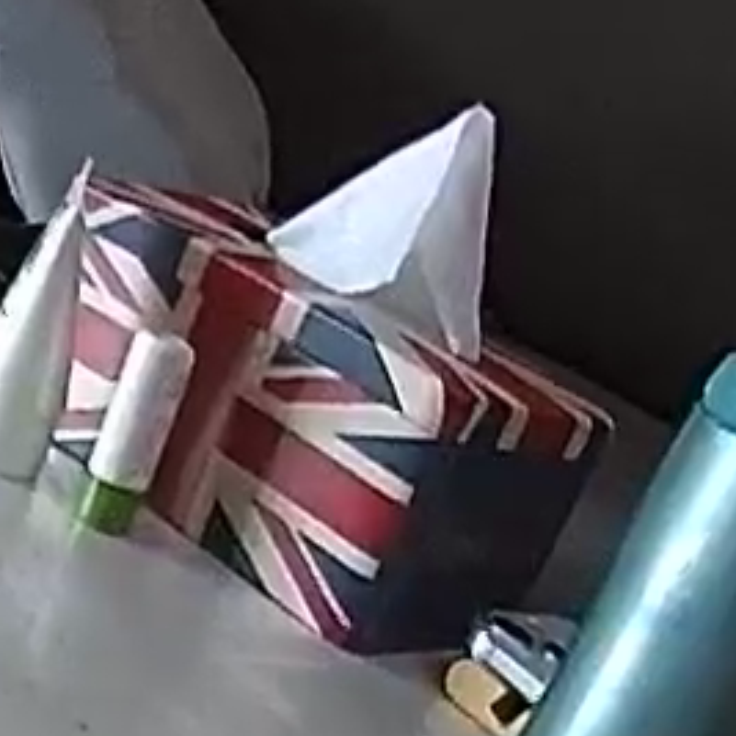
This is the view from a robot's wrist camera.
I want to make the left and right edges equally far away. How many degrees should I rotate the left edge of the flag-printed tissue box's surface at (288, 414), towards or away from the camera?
turn it 36 deg towards the camera
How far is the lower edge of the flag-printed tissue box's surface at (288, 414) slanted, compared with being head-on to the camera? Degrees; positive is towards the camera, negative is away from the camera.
1
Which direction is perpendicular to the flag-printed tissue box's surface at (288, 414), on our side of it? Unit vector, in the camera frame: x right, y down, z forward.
x=-0.54, y=-0.04, z=-0.84
